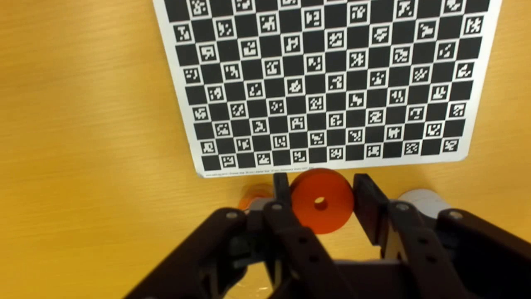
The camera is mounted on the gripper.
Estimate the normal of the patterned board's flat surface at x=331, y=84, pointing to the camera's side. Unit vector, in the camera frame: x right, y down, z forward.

x=-0.04, y=0.46, z=-0.89

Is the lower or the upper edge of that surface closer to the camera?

upper

